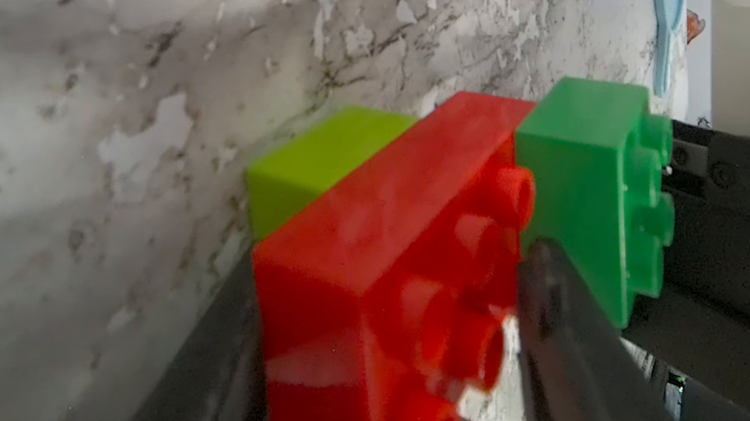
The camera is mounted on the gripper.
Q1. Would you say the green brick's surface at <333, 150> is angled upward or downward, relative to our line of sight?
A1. upward

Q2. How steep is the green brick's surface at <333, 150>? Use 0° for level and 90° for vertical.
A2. 90°

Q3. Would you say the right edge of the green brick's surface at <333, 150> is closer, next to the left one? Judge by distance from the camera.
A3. yes

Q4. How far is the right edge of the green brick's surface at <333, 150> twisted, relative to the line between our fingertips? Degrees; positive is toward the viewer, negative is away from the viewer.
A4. 5

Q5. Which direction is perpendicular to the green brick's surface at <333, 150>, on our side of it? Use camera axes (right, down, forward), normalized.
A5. [-0.10, -0.84, -0.53]

